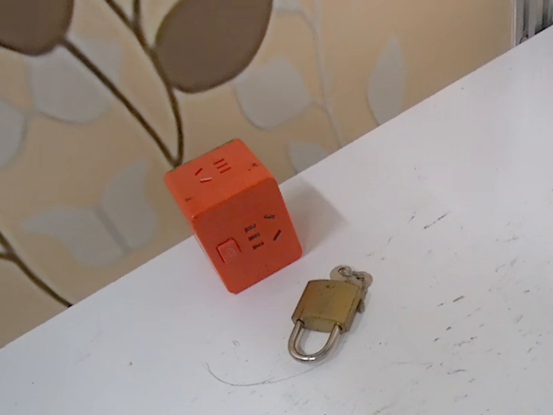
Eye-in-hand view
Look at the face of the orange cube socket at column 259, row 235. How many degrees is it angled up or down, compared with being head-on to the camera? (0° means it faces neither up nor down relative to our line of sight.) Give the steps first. Normal (right, down, forward): [0.37, 0.33, -0.87]
Result: down by 23°
